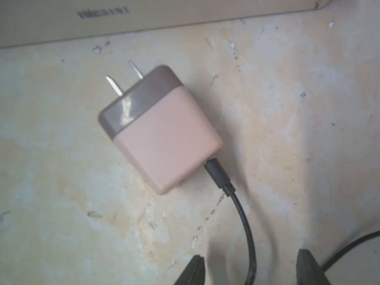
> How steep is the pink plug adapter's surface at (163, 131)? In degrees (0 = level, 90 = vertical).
7°
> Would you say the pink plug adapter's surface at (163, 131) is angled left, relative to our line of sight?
yes
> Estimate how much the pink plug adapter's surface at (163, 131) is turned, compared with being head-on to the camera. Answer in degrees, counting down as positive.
-3
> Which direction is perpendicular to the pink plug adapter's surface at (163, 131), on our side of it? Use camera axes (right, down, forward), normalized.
(-0.14, 0.00, -0.99)
